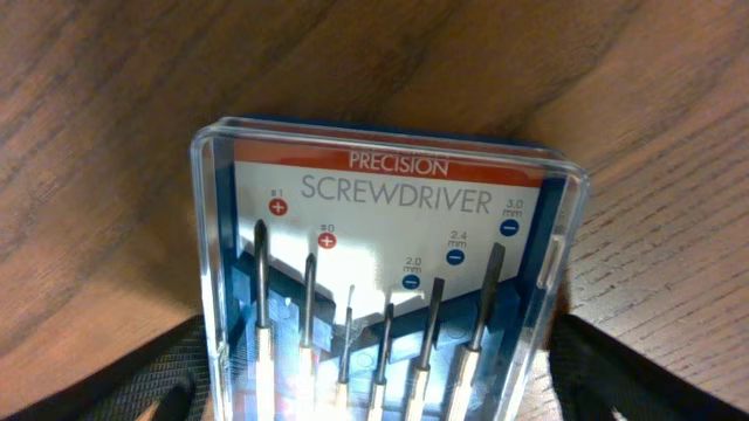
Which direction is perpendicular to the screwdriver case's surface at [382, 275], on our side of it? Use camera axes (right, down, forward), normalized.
(-0.03, 0.35, -0.94)
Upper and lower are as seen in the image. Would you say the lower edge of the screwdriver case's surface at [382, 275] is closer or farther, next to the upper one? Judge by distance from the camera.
farther
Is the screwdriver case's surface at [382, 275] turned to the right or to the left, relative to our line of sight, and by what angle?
1 degree to the left
